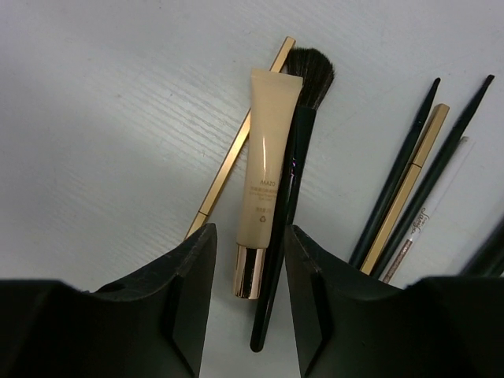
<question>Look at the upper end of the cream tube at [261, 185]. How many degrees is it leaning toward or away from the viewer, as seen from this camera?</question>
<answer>1 deg toward</answer>
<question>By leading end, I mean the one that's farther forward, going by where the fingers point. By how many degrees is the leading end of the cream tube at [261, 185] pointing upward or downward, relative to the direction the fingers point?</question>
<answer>42 deg up</answer>
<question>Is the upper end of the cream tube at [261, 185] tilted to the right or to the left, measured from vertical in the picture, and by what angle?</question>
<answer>8 deg right</answer>
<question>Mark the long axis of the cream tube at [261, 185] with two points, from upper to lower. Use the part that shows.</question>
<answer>[278, 71] and [245, 298]</answer>
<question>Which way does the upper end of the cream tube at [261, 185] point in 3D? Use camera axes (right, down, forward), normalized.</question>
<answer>[0.14, -0.99, -0.03]</answer>
